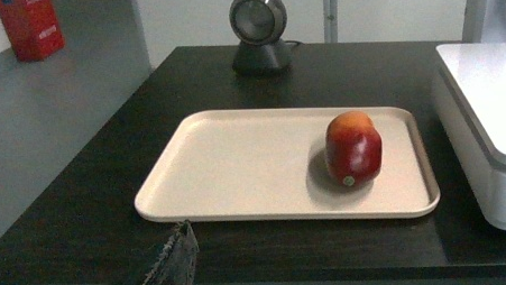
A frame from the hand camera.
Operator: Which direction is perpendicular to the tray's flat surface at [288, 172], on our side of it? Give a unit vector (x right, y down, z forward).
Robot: (-0.12, -0.86, -0.50)
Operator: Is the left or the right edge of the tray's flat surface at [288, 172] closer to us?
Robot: right
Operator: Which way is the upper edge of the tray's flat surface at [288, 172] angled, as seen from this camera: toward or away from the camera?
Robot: away
